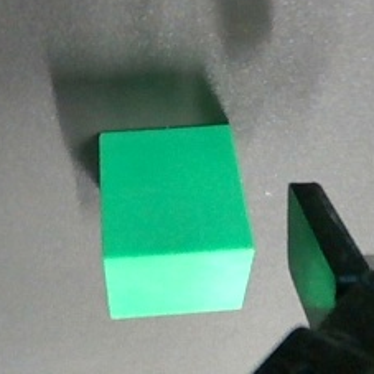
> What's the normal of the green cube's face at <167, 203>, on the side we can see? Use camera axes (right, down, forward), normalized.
(0.05, -0.45, -0.89)
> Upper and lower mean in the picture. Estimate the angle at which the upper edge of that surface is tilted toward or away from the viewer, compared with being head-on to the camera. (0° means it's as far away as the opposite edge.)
Away from the viewer by 26 deg
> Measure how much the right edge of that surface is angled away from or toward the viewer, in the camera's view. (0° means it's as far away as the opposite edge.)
Away from the viewer by 2 deg
